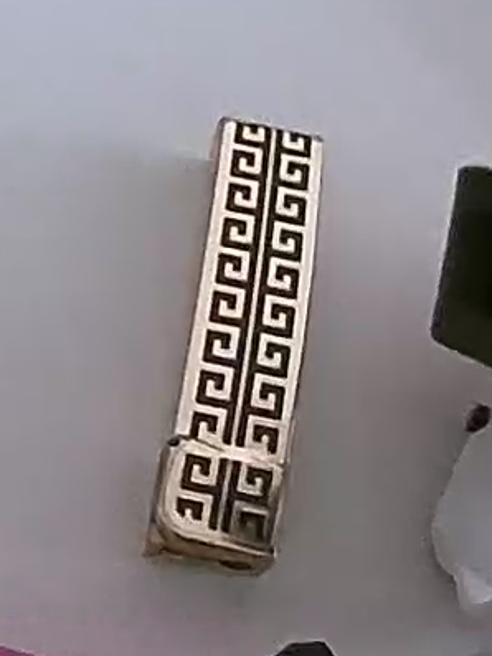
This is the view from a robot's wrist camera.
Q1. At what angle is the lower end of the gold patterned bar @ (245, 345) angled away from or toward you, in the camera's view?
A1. toward me by 25 deg

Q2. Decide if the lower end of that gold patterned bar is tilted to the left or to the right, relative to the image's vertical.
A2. to the left

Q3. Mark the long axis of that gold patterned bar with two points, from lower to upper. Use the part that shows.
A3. (203, 565) and (278, 124)

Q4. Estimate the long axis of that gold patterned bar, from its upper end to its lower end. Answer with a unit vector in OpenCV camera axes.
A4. x=-0.15, y=0.89, z=-0.43

